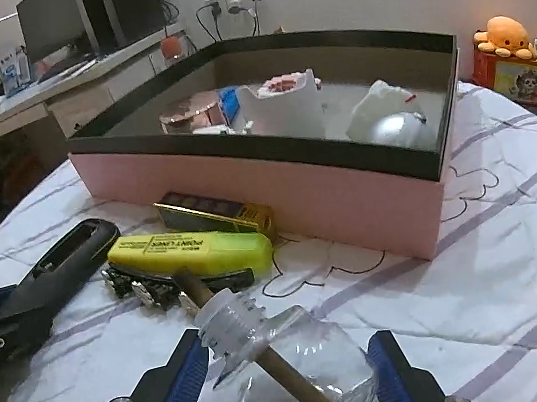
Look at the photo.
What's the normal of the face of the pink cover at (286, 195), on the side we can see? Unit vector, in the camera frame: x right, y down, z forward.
x=-0.46, y=0.59, z=-0.66
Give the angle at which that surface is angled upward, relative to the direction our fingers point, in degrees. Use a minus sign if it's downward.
-34
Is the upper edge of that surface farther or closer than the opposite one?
closer
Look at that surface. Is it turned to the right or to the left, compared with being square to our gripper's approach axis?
to the left
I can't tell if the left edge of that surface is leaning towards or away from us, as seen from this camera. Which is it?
away from us
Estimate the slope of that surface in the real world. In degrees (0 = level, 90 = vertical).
88°
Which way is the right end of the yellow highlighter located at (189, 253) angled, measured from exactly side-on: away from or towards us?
towards us
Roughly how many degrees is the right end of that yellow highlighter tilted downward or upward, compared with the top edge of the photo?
upward by 2°
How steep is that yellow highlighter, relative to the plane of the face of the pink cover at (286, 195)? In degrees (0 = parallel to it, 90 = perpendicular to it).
17°
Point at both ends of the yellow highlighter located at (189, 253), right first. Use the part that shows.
(272, 250) and (107, 255)
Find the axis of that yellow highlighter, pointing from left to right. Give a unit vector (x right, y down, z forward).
x=0.95, y=-0.07, z=-0.29
